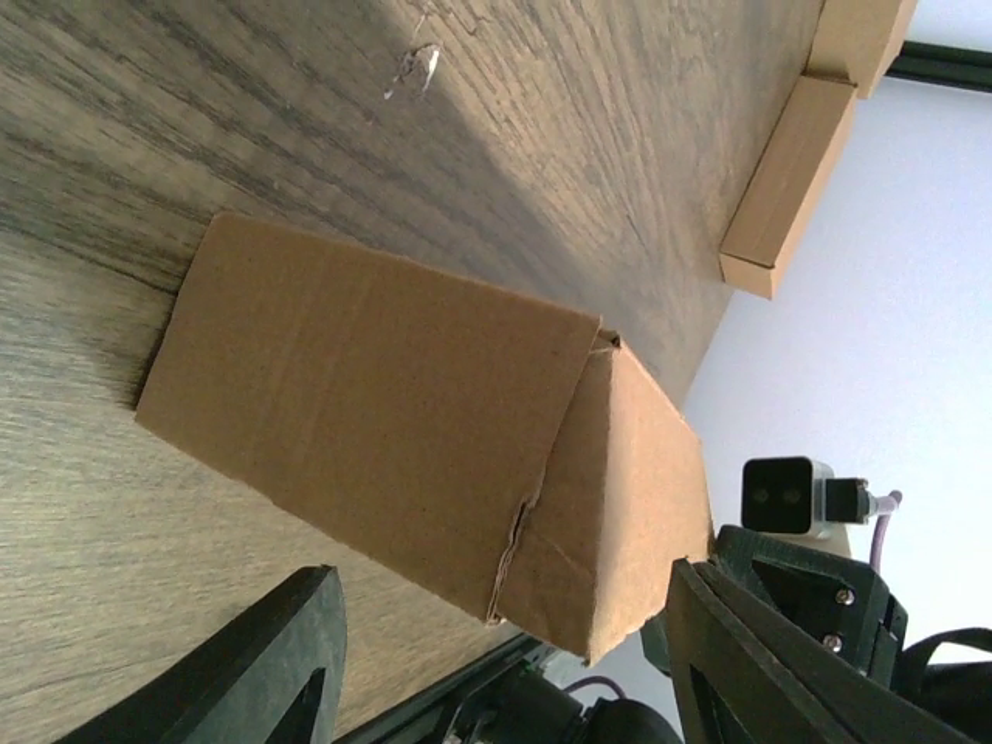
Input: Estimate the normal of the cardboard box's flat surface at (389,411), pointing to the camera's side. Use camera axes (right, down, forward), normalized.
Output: (-0.37, -0.20, -0.91)
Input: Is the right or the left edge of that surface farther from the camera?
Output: The left edge.
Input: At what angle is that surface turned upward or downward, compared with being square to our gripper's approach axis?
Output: 37 degrees upward.
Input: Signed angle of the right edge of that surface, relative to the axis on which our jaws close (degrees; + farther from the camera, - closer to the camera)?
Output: -21
